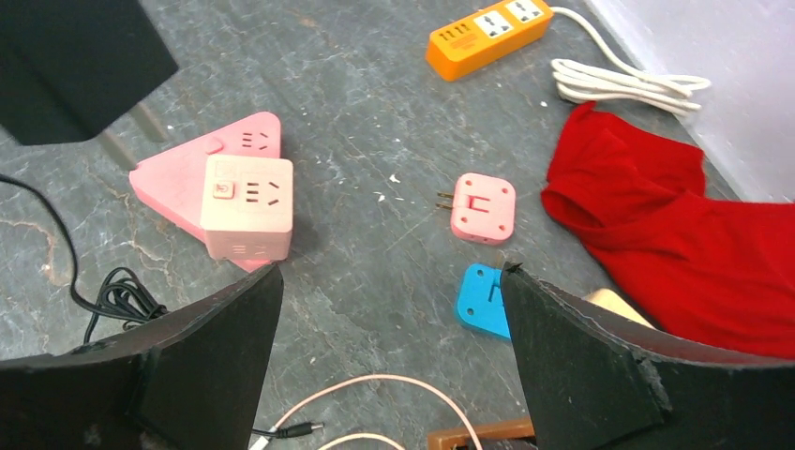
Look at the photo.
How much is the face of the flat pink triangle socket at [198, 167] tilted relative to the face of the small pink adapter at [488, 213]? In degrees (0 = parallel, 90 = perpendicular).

13°

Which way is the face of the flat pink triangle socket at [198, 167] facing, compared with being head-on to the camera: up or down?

up

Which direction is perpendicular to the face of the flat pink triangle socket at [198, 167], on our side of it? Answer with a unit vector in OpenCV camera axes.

x=0.30, y=-0.39, z=-0.87

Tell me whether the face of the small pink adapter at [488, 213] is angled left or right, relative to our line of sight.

right

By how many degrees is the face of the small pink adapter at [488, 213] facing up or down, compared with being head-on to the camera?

up by 26°

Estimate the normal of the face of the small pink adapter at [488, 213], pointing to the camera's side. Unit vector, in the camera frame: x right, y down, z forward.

x=0.08, y=-0.40, z=-0.91

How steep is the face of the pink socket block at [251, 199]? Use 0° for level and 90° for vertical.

11°

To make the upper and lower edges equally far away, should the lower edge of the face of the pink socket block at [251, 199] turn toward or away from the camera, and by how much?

turn it away from the camera by 27°

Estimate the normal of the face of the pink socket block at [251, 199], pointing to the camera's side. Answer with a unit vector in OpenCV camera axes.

x=0.30, y=-0.40, z=-0.87

